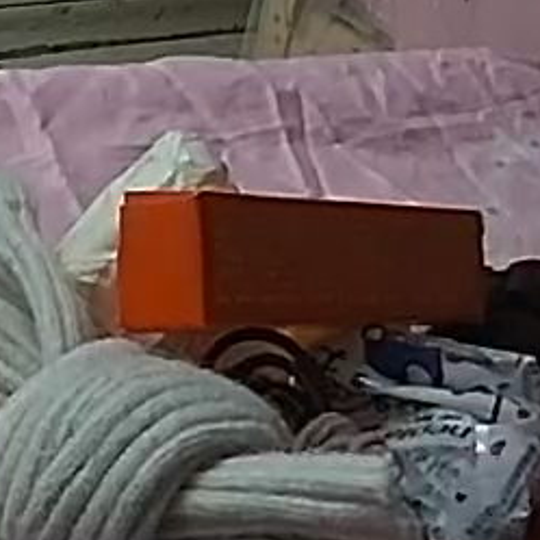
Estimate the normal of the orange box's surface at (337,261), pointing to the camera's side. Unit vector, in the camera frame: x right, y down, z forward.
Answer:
(0.72, -0.07, -0.69)
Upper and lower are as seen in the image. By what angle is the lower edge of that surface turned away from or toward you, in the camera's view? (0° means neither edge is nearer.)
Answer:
7 degrees toward.
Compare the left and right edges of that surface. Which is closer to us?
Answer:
Left.
